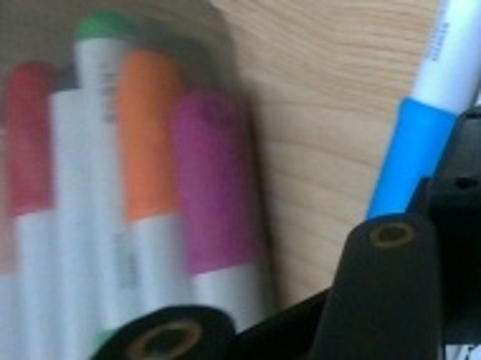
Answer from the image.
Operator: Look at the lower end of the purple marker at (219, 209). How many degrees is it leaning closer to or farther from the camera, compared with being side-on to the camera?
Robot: closer by 7 degrees
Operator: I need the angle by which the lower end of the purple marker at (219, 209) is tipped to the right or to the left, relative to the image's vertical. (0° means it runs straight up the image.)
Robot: right by 7 degrees
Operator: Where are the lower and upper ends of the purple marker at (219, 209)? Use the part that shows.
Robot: (235, 330) and (204, 91)
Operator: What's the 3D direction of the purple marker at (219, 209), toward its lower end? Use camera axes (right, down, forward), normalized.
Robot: (0.14, 0.98, -0.16)
